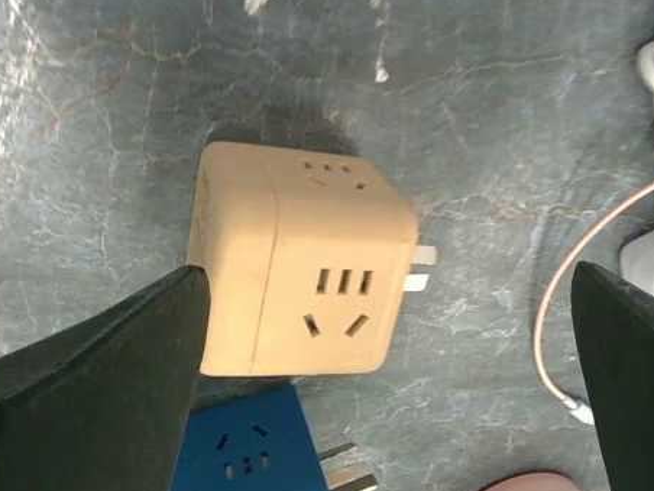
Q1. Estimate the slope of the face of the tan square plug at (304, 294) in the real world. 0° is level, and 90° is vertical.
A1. 0 deg.

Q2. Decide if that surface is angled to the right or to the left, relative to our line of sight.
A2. Right.

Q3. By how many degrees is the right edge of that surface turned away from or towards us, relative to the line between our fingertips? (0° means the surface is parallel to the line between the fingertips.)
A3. 20 deg away.

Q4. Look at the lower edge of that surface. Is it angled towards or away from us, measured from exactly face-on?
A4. Away.

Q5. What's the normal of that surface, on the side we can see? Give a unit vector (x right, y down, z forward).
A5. x=0.26, y=0.45, z=-0.86

